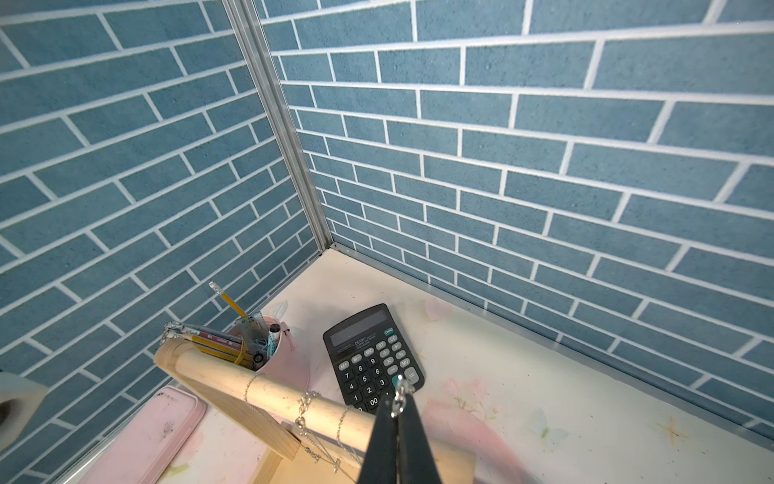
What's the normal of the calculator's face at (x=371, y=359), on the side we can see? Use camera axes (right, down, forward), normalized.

(-0.07, -0.67, -0.74)

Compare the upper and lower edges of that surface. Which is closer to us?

lower

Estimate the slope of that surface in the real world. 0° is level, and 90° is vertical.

8°

